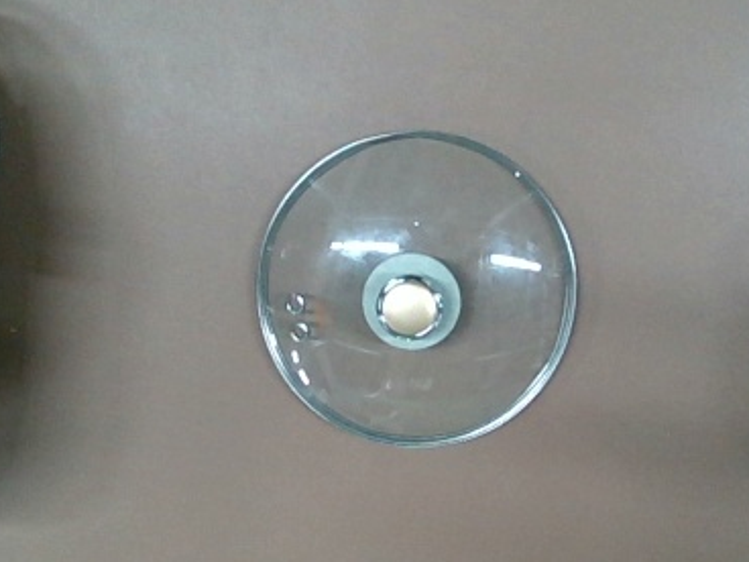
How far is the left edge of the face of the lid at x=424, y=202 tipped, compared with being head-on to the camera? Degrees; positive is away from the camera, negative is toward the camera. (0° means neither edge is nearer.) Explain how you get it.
Normal (right, down, forward): x=-0.09, y=0.12, z=-0.99
Result: 2
